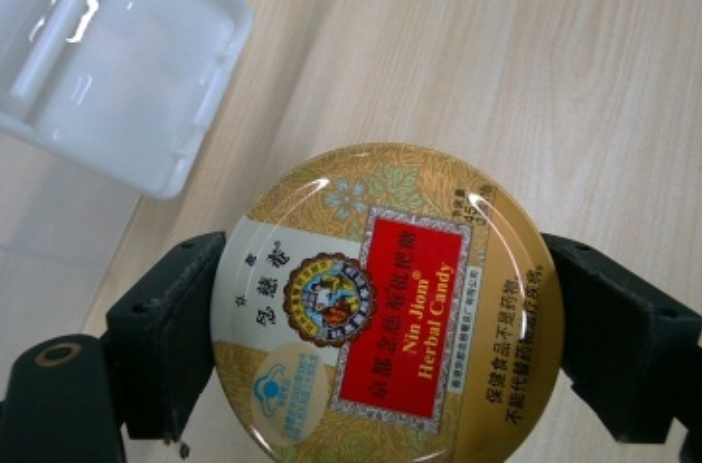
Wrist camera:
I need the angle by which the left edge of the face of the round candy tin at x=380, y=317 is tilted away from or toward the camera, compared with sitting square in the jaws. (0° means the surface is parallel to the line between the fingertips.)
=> away from the camera by 2 deg
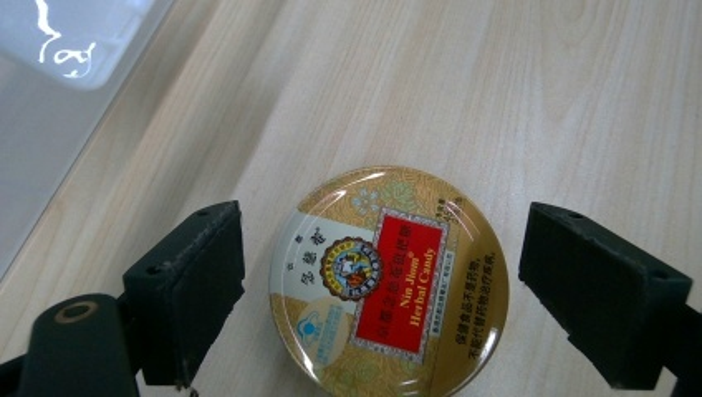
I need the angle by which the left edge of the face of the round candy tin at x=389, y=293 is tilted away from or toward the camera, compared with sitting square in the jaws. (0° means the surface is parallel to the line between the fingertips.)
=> toward the camera by 2 deg
